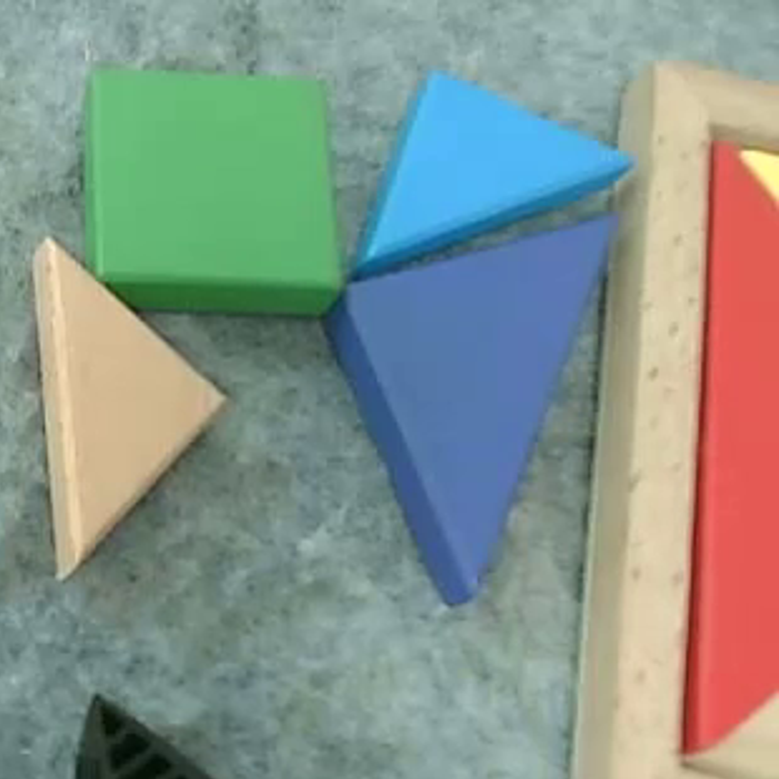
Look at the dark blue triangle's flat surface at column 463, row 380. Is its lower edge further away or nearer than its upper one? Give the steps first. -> Normal (right, down, forward): [0.40, -0.40, -0.83]
Result: nearer
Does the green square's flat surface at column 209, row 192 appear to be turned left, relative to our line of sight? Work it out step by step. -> Normal (right, down, forward): [0.39, -0.40, -0.83]
Result: no
